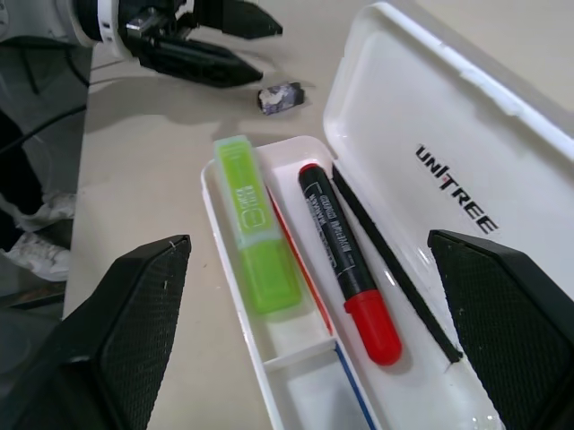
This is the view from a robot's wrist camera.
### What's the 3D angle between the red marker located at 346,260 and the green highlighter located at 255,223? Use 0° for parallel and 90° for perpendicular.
9°.

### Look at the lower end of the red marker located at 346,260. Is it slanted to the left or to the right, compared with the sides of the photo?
Right.

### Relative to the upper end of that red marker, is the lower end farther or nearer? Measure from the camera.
Nearer.

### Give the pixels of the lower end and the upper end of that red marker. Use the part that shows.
389,364 and 307,165

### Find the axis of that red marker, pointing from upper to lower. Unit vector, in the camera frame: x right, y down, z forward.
(0.25, 0.77, -0.59)

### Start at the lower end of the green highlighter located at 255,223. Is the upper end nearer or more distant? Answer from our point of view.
More distant.

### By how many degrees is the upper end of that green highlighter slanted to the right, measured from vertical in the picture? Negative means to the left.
-16

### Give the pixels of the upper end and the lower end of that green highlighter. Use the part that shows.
230,137 and 280,309

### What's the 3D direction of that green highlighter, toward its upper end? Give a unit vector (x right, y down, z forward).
(-0.29, -0.84, 0.45)

